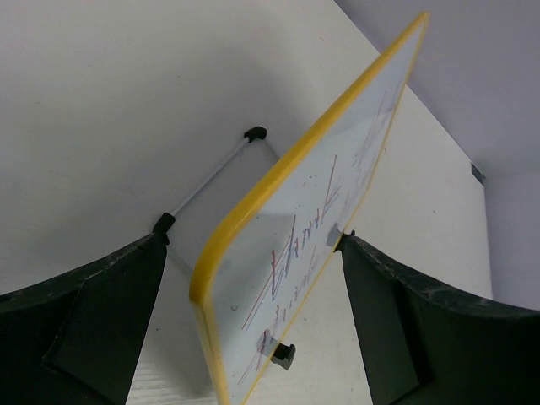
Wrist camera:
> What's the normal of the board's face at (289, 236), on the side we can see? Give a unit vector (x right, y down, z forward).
[0.86, 0.40, -0.33]
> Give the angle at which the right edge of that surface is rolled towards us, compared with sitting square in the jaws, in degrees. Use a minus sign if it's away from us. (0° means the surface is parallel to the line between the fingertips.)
-59
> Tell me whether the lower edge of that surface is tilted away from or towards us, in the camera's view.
Away.
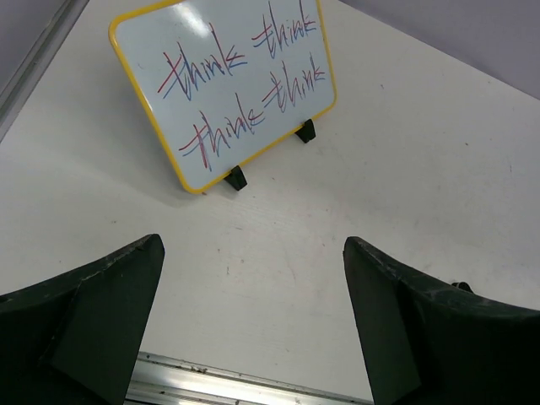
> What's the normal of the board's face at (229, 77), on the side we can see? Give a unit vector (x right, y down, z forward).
[0.62, 0.25, -0.74]
